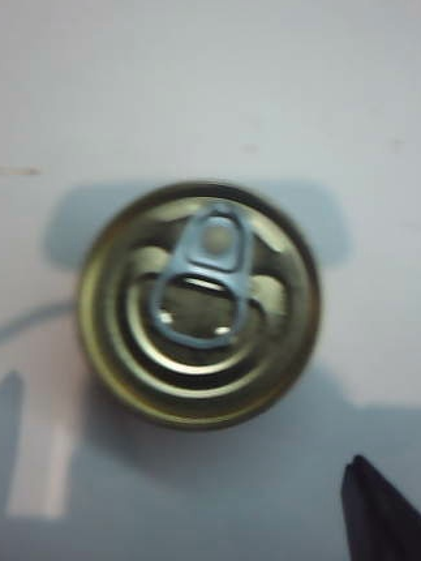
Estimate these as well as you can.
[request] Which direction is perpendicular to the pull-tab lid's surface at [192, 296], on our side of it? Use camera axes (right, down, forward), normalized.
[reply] x=-0.03, y=-0.15, z=-0.99
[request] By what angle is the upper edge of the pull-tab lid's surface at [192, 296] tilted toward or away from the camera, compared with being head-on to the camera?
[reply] away from the camera by 7 degrees
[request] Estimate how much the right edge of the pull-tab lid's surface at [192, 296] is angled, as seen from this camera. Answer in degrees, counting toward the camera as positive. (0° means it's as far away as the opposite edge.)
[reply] 4
